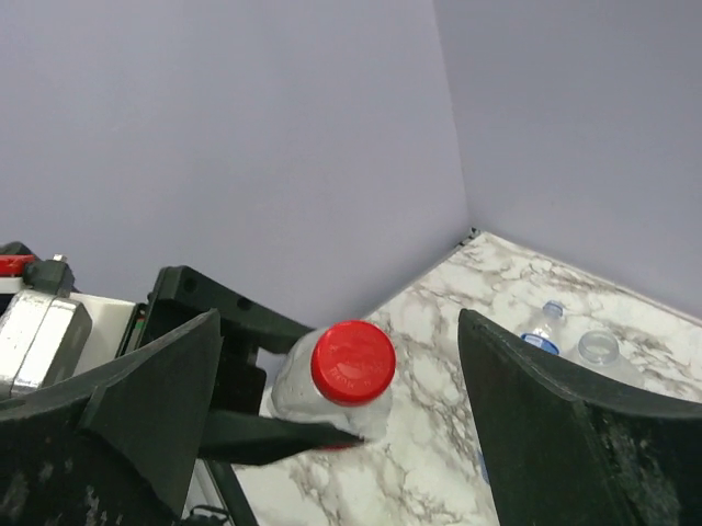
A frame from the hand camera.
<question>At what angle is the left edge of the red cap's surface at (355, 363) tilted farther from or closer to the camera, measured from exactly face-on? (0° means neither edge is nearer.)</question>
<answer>Farther by 2 degrees</answer>
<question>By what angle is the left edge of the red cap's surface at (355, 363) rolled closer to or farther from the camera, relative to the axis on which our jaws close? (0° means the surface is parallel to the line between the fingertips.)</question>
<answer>Farther by 1 degree</answer>
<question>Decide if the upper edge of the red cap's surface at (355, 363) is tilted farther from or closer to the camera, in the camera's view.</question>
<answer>Farther</answer>
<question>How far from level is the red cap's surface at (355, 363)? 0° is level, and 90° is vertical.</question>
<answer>25 degrees</answer>
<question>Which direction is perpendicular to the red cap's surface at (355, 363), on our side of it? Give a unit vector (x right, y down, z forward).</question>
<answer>(-0.04, -0.50, -0.87)</answer>
